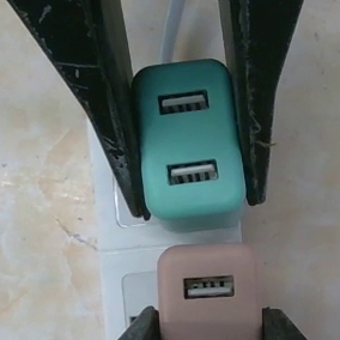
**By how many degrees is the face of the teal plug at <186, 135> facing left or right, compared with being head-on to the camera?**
5 degrees left.

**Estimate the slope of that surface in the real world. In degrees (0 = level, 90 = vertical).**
3 degrees.

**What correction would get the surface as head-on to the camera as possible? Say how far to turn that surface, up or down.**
Turn it 15 degrees down.

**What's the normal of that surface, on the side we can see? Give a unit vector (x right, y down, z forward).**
[-0.12, -0.20, -0.97]

